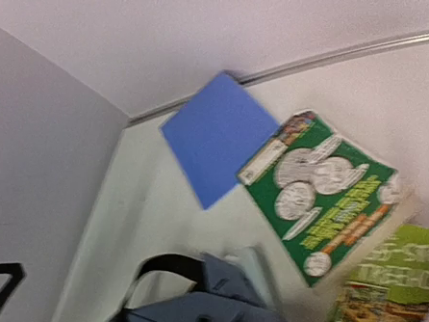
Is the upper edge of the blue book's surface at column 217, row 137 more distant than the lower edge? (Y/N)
Y
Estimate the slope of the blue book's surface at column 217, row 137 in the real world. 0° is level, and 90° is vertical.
4 degrees
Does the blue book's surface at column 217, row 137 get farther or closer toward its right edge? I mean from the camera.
Closer
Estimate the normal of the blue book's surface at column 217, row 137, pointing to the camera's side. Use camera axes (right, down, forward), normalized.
(-0.56, -0.47, -0.68)
